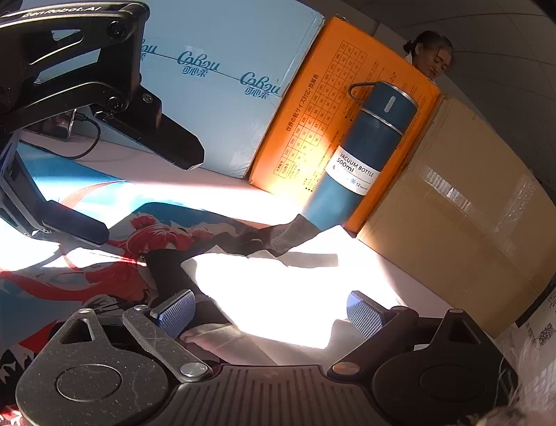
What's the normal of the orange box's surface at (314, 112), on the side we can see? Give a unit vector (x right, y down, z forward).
[0.05, 0.39, -0.92]
